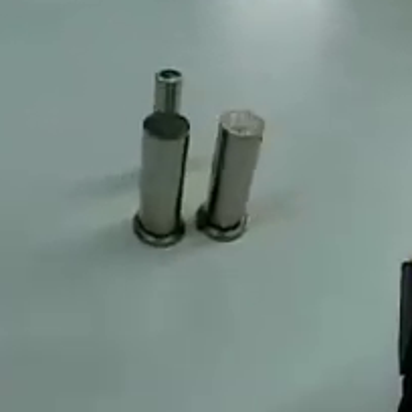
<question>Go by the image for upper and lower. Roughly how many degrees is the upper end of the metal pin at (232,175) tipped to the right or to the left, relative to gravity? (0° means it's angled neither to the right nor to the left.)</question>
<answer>left by 2 deg</answer>
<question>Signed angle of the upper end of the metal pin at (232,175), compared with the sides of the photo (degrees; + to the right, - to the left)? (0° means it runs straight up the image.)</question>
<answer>11</answer>
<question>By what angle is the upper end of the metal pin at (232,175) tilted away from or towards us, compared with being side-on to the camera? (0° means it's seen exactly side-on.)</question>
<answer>towards by 43 deg</answer>
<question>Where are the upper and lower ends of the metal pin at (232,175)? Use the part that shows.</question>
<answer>(243,110) and (219,240)</answer>
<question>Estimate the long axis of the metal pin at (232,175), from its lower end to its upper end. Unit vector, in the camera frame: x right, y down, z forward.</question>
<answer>x=0.10, y=-0.68, z=-0.73</answer>
